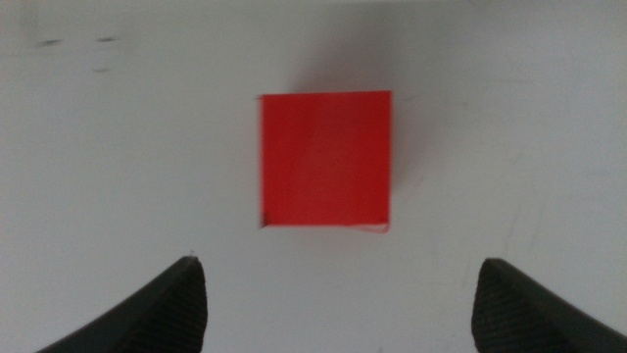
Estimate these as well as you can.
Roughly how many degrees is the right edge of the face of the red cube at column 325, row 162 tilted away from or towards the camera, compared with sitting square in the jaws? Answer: Towards by 4°.
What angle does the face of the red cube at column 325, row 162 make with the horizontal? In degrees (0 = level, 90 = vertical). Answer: 1°.
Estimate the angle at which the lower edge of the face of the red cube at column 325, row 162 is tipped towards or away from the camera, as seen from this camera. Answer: Away by 4°.
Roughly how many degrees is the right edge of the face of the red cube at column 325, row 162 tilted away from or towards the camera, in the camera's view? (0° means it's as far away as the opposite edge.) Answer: Towards by 3°.
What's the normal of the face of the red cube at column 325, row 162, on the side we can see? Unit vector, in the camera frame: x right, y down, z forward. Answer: [-0.07, 0.11, -0.99]
